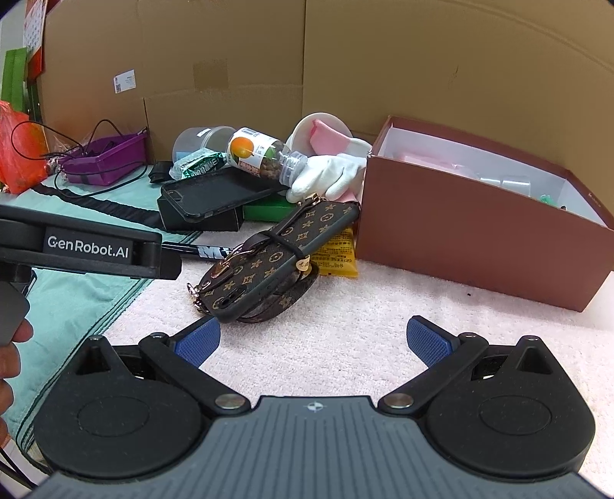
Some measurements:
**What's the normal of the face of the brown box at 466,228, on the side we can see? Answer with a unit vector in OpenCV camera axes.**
x=-0.36, y=0.61, z=-0.71

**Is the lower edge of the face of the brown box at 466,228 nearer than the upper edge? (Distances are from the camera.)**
no

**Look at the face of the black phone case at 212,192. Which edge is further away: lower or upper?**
the upper edge

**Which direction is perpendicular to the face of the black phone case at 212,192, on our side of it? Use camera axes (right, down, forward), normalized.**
x=0.18, y=-0.78, z=-0.60

